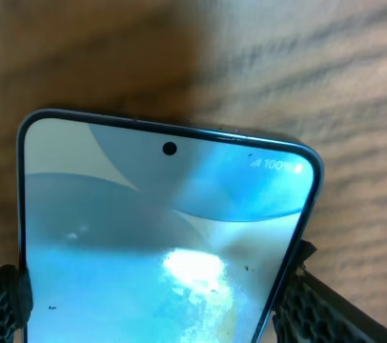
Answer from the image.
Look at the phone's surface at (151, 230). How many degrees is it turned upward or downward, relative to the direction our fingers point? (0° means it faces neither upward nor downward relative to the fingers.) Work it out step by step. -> Normal (right, down, forward): [0.11, 0.34, -0.93]
Fingers: [-0.16, -0.44, 0.88]
Result: upward by 6 deg
